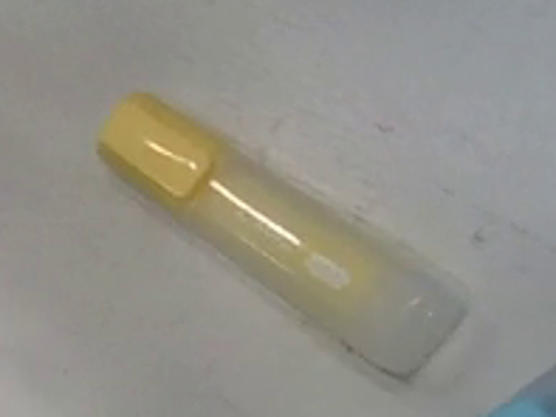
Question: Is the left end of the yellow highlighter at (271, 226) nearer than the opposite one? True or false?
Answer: false

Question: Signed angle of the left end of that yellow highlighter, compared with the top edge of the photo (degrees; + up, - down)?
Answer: 35

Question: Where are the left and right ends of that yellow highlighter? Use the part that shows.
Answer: (111, 113) and (440, 347)

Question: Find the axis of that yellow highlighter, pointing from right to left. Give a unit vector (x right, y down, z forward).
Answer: (-0.69, -0.50, 0.52)

